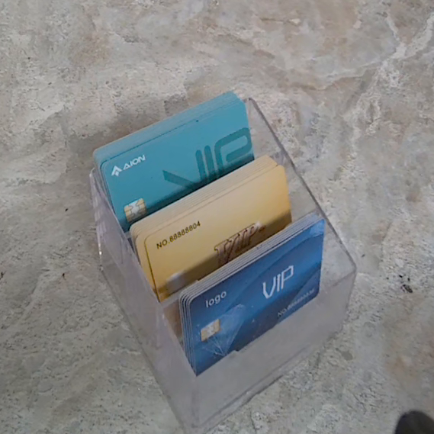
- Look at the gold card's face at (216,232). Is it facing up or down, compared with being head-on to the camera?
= down
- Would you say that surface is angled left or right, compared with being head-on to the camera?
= right
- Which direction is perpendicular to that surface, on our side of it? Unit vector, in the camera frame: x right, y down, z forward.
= x=0.59, y=0.32, z=-0.75
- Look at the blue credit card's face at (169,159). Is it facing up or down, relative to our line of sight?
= down
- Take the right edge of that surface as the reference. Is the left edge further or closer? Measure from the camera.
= closer
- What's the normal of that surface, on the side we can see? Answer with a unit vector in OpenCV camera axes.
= x=0.58, y=0.29, z=-0.76
